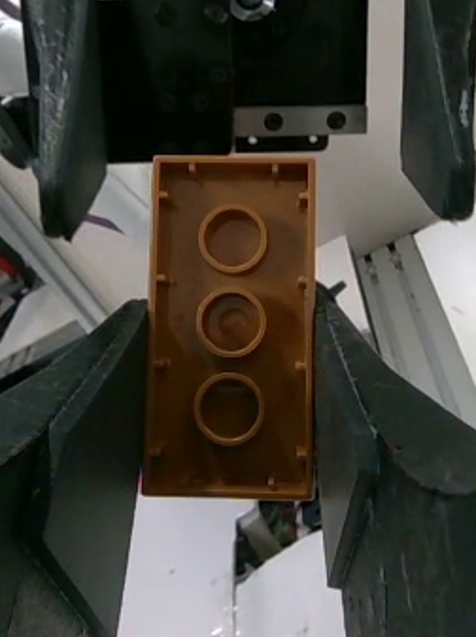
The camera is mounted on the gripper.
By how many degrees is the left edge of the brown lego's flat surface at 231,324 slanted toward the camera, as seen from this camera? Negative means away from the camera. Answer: -3
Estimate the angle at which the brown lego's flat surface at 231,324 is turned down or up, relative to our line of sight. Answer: 7 degrees up
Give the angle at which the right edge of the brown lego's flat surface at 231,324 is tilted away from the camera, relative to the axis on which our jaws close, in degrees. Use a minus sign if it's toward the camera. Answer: -1
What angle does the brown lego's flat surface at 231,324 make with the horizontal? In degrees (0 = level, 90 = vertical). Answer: 55 degrees
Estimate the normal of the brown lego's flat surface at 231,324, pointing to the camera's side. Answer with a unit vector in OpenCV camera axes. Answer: [-0.05, -0.13, -0.99]
